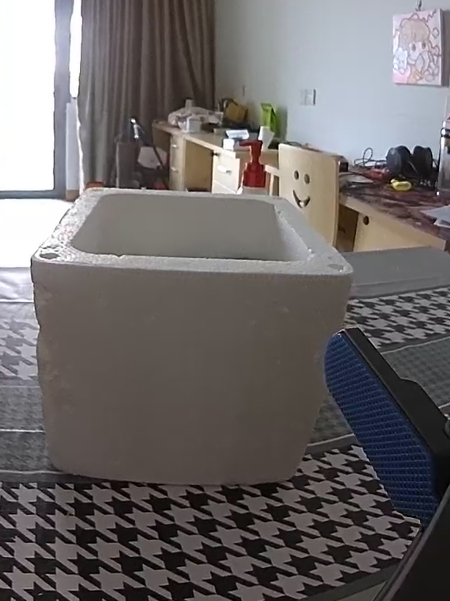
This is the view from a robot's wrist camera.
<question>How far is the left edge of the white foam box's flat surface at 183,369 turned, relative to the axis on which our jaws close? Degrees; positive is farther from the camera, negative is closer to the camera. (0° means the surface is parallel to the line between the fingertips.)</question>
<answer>5</answer>
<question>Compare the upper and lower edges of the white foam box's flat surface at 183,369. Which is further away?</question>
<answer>Lower.</answer>
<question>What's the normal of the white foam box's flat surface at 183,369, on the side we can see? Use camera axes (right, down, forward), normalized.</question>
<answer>x=0.10, y=0.45, z=-0.89</answer>
